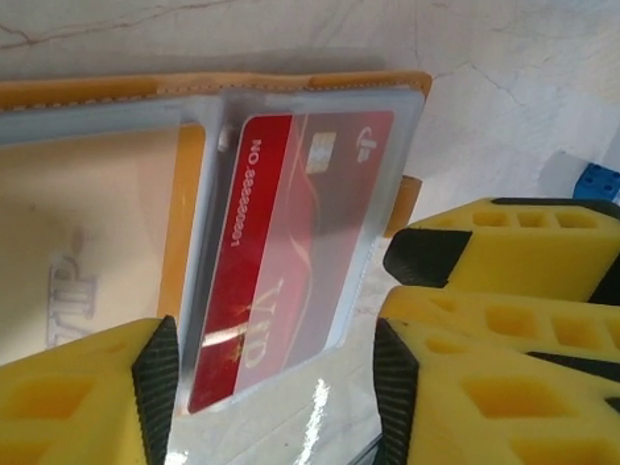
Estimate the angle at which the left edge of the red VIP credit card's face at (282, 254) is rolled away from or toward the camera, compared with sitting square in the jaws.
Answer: 40 degrees toward the camera.
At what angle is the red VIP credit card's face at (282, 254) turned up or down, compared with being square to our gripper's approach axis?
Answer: 4 degrees down.
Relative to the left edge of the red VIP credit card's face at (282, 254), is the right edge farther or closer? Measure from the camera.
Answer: Farther.
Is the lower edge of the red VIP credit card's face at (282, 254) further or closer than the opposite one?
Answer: Further.
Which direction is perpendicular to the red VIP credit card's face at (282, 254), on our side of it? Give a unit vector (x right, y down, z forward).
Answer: (0.69, 0.47, -0.55)
